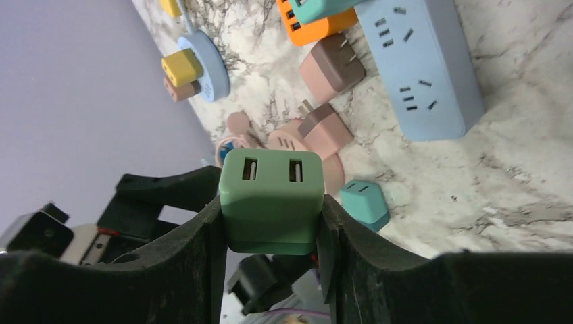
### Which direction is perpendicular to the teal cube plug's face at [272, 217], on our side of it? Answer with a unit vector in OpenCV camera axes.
x=0.02, y=0.61, z=-0.79

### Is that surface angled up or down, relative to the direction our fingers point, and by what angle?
12 degrees up

